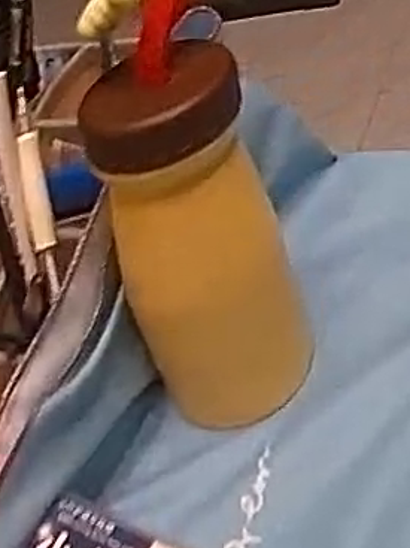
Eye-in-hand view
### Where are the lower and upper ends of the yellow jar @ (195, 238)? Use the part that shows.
(262, 417) and (144, 54)

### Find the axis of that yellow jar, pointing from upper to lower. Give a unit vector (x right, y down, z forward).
[0.31, 0.77, 0.55]

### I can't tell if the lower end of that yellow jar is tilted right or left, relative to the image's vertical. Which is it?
right

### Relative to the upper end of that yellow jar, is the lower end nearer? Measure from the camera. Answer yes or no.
no

